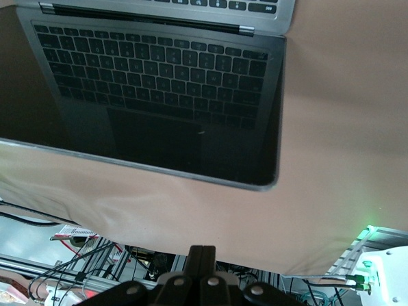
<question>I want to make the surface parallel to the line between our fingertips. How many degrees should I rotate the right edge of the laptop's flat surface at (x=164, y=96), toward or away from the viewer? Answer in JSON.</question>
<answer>{"turn": "toward", "degrees": 3}</answer>
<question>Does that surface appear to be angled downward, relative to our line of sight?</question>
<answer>no</answer>
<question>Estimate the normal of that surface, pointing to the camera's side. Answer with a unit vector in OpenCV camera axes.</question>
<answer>x=0.01, y=-0.75, z=-0.67</answer>
